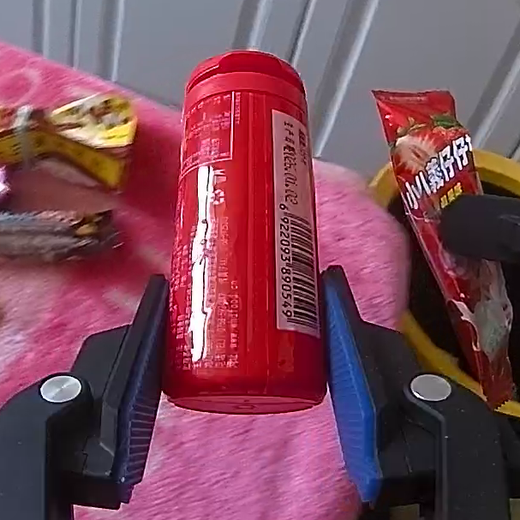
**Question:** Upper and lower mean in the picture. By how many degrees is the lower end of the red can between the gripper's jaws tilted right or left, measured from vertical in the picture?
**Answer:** 0 degrees

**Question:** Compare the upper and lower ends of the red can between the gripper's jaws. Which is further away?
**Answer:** upper

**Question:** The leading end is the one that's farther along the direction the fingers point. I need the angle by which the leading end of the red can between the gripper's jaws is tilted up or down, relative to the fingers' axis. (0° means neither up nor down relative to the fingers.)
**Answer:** up by 39 degrees

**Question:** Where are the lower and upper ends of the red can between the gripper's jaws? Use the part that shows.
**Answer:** (243,413) and (242,50)

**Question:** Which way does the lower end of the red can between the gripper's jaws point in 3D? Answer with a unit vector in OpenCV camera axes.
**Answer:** [0.02, 0.90, -0.43]

